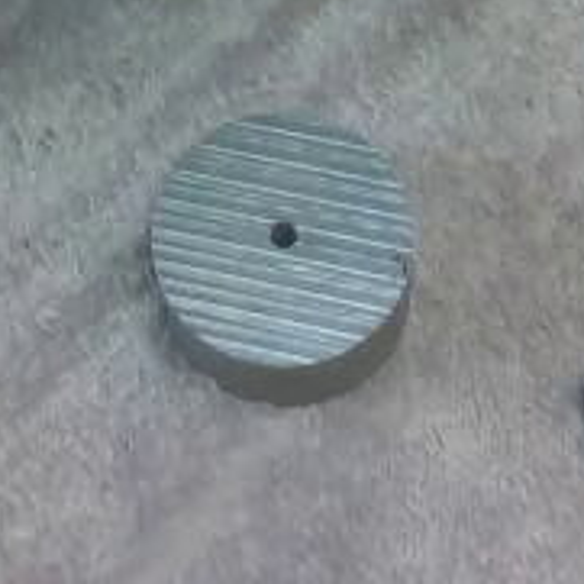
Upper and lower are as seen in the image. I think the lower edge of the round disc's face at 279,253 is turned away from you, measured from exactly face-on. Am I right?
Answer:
No.
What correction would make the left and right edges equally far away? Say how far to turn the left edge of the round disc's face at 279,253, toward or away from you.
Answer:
Turn it toward me by 2 degrees.
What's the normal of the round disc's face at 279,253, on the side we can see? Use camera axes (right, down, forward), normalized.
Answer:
x=-0.02, y=-0.28, z=-0.96
